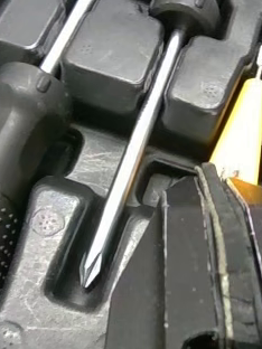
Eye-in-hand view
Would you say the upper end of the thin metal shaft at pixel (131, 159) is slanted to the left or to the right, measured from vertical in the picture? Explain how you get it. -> Ends: upper (180, 29); lower (83, 287)
Result: to the right
